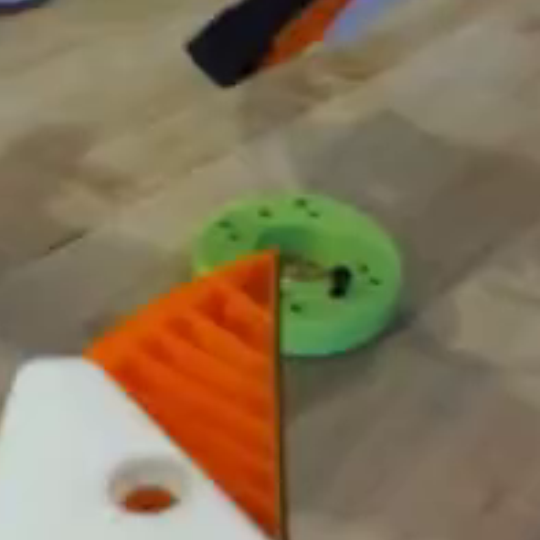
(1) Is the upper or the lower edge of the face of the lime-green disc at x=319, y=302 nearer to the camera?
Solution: The lower edge.
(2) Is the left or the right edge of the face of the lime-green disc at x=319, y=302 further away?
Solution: The right edge.
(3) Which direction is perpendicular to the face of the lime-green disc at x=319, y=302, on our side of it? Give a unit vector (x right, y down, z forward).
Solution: (0.10, -0.73, -0.67)
